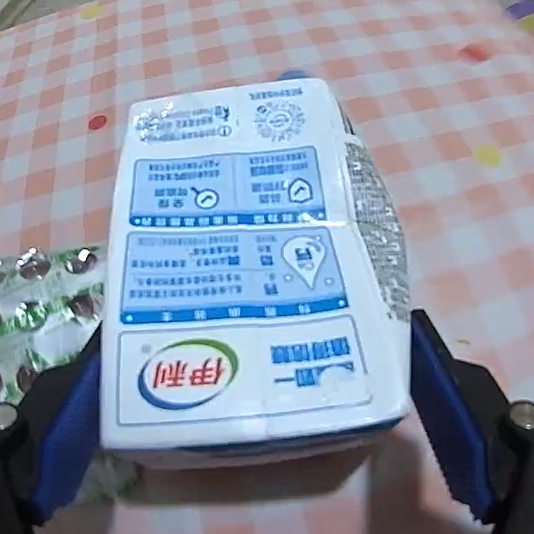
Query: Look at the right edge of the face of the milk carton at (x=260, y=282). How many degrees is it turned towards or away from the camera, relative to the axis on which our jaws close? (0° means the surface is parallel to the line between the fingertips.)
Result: towards the camera by 3 degrees
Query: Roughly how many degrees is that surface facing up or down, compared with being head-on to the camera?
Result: up by 28 degrees
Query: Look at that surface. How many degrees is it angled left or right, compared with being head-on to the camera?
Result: left by 3 degrees
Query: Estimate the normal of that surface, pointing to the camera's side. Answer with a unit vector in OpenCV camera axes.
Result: [-0.03, -0.50, -0.87]
